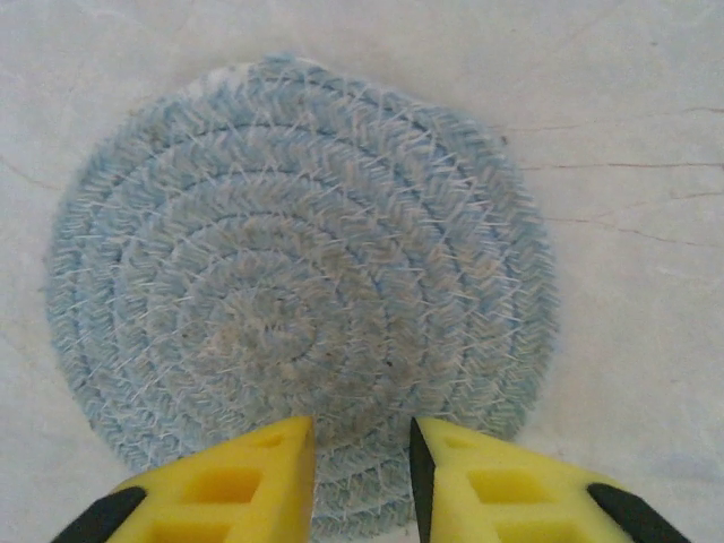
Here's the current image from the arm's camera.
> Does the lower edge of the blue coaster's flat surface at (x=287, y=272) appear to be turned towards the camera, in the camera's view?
no
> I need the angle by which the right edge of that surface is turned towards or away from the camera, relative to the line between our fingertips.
towards the camera by 8 degrees
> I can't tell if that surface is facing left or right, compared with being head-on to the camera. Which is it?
left
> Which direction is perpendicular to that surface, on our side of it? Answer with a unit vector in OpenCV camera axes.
[-0.13, 0.21, -0.97]
